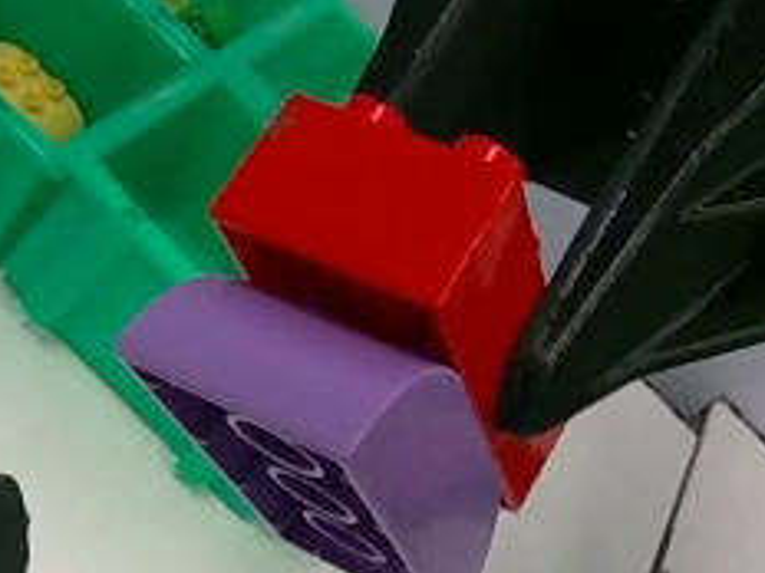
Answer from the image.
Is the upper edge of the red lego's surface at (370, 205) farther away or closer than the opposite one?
Farther away

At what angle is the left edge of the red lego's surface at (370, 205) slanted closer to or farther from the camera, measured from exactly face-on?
14° farther

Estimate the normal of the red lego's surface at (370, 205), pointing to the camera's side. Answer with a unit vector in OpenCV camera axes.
x=-0.20, y=-0.49, z=-0.85

